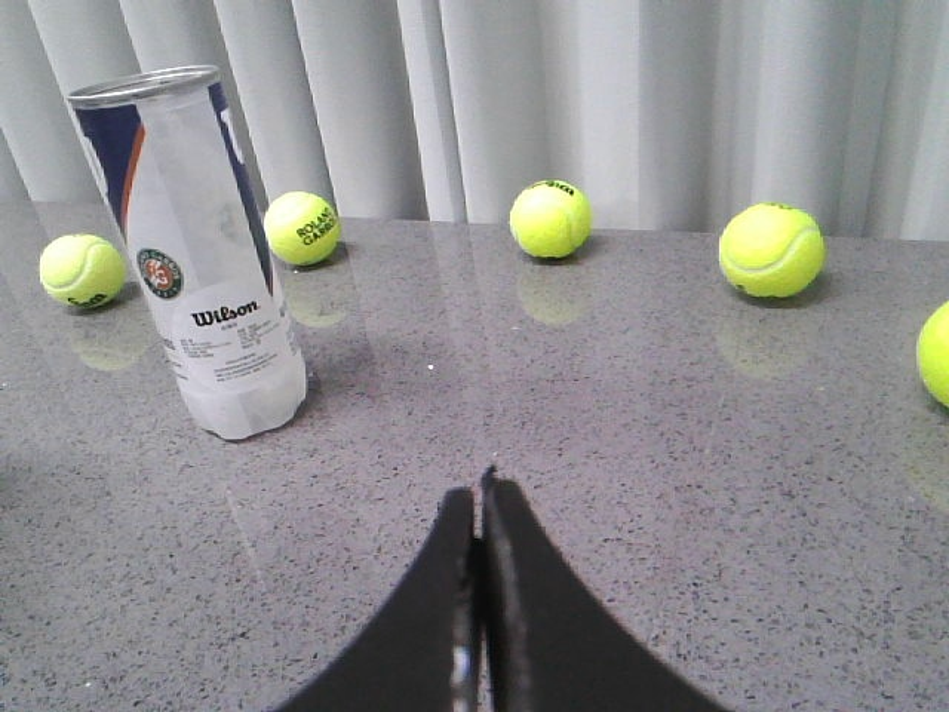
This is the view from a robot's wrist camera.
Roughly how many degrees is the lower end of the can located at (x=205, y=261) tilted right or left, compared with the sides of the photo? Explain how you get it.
Ends: lower (x=259, y=432); upper (x=145, y=73)
Result: 18° right.

